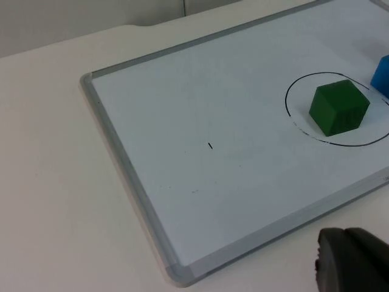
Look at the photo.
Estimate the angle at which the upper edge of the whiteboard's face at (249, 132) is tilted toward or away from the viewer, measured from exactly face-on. 43 degrees away from the viewer.
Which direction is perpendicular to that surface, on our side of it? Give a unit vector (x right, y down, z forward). (-0.05, -0.66, -0.75)
